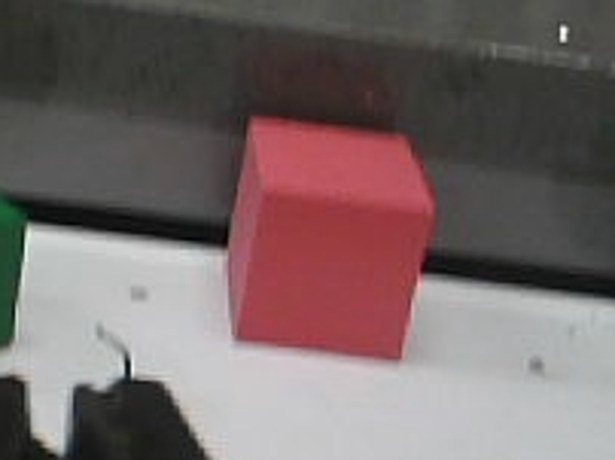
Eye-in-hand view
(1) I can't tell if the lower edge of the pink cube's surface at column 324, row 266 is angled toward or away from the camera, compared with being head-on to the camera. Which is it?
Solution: Away from the camera.
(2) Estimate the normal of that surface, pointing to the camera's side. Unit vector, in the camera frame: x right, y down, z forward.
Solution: x=0.08, y=0.45, z=-0.89
